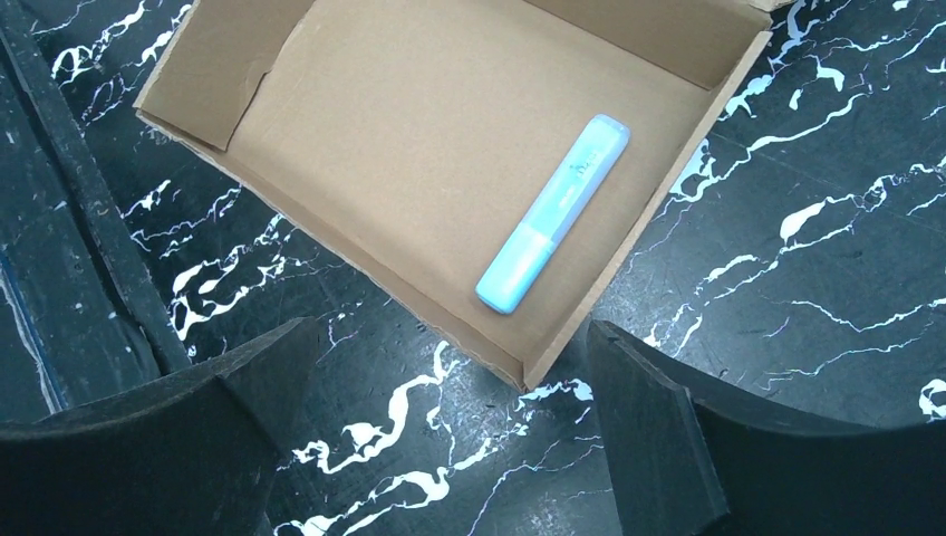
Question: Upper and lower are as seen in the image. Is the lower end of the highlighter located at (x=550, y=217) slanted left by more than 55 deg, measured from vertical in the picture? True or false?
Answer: False.

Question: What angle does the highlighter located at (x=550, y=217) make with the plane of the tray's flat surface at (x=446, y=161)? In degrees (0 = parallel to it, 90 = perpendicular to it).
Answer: 2 deg.

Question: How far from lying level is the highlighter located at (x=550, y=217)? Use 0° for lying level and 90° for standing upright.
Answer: 3 deg.

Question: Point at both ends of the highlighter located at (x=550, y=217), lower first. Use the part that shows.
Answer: (x=490, y=307) and (x=615, y=120)

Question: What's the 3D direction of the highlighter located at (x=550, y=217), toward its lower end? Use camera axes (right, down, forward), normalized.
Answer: (-0.56, 0.83, -0.03)

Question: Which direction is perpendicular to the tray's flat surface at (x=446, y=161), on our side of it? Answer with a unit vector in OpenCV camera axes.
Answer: (-0.20, -0.12, -0.97)

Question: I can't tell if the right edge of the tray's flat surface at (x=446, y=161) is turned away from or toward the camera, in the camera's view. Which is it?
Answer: Toward the camera.

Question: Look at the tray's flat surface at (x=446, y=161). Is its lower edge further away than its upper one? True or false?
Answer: False.

